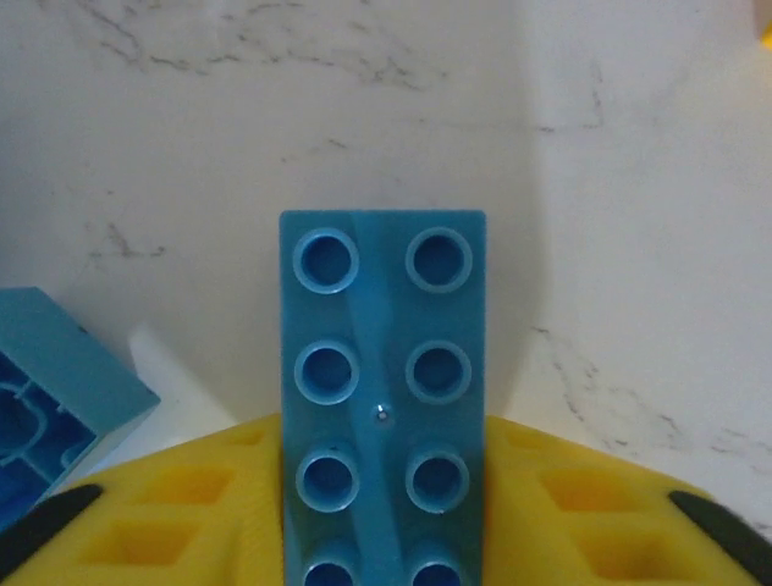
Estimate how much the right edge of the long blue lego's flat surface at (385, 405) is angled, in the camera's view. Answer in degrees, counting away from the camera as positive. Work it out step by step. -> Normal (right, down, forward): x=-0.01, y=0.10, z=-0.99
Result: -1
